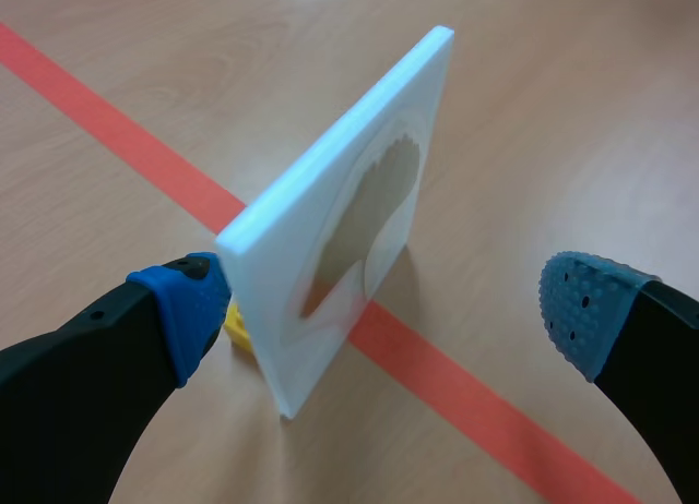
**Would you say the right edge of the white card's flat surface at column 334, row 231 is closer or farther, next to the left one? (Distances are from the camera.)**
Farther

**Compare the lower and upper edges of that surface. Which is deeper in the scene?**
Lower

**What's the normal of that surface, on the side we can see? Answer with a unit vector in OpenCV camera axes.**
(0.85, 0.44, -0.28)

